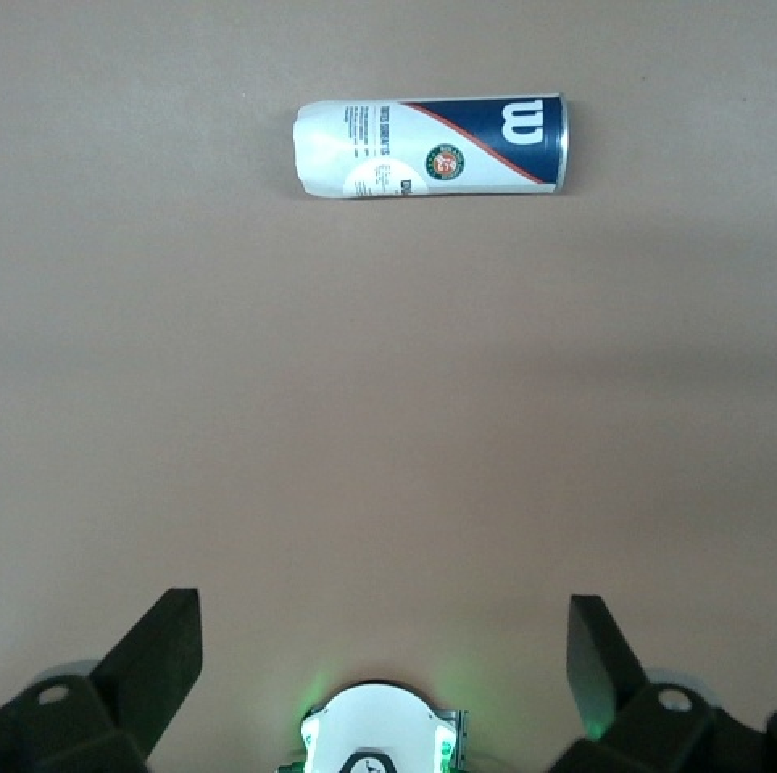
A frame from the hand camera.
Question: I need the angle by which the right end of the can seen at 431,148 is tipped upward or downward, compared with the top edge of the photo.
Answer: Up by 2°

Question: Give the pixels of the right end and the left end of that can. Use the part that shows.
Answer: 567,143 and 295,154

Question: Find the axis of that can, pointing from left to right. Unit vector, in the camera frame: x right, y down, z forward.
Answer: x=0.99, y=-0.02, z=-0.12

